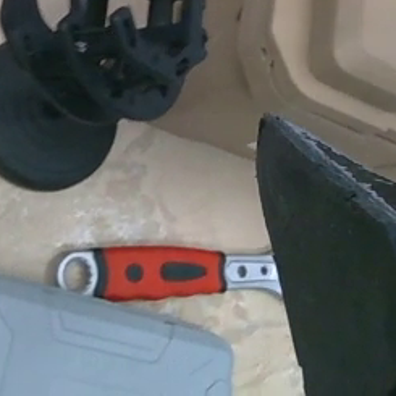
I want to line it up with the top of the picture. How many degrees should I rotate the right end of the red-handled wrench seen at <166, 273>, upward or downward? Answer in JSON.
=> {"turn": "none", "degrees": 0}
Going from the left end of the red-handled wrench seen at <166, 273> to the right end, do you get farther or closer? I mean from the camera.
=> farther
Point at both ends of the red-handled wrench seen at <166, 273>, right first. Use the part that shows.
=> <278, 273> and <57, 272>
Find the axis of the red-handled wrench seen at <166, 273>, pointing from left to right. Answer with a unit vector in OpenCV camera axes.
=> (0.81, 0.03, 0.59)
